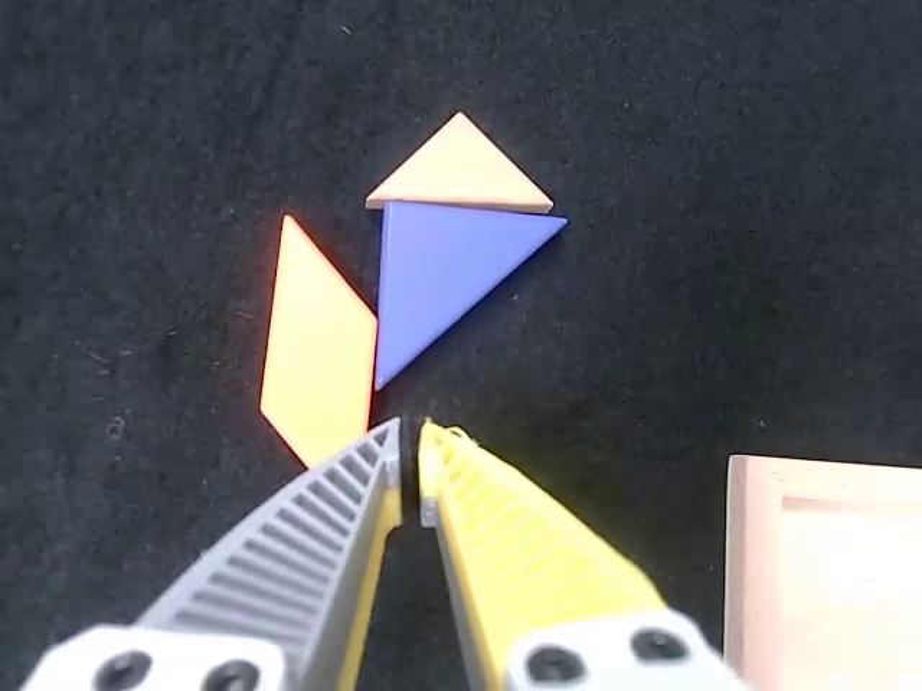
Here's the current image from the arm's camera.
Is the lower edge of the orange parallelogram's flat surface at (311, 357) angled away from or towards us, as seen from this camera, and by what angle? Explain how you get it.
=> Normal (right, down, forward): [-0.05, -0.04, -1.00]
Result: towards by 1°
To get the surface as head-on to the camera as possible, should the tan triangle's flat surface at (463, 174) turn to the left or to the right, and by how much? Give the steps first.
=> Normal (right, down, forward): [0.12, -0.11, -0.99]
Result: turn it left by 8°
